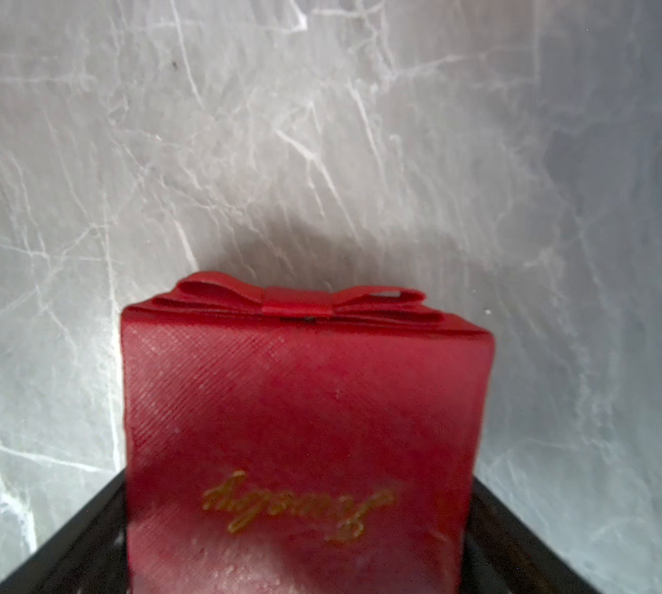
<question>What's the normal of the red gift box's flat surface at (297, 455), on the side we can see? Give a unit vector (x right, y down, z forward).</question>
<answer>(0.07, 0.14, -0.99)</answer>
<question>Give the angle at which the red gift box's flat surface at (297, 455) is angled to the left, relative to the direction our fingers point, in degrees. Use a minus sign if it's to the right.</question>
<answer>2</answer>
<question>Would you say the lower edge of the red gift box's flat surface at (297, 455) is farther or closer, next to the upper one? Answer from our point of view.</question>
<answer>Farther</answer>
